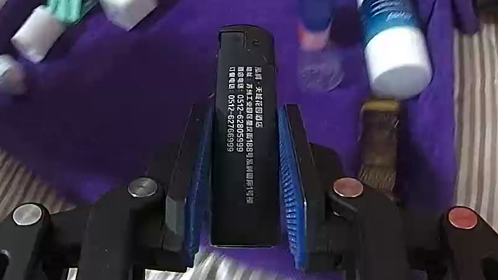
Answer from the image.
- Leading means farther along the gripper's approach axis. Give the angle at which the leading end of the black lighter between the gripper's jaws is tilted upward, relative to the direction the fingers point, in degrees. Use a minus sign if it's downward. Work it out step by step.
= Ends: upper 248,25; lower 244,248
Axis, lower to upper (right, down, forward): x=0.02, y=-0.95, z=0.31
Fingers: x=-0.01, y=-0.55, z=0.84
Result: 39
